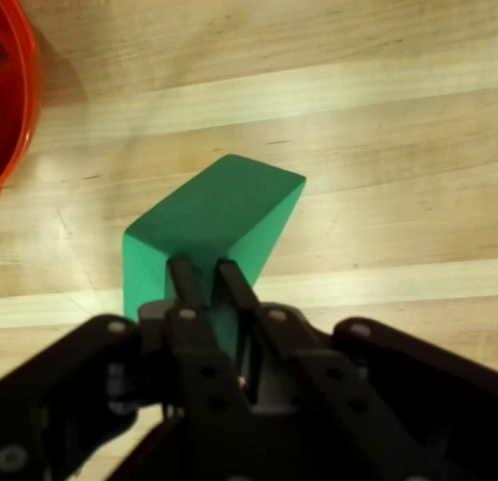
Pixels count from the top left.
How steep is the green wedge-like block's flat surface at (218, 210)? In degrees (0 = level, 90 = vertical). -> 81 deg
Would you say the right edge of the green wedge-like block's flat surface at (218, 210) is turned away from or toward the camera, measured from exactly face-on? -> away from the camera
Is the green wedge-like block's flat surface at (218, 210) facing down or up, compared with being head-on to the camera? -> up
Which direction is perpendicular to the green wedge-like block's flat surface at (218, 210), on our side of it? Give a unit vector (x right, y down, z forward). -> [0.13, -0.85, -0.51]
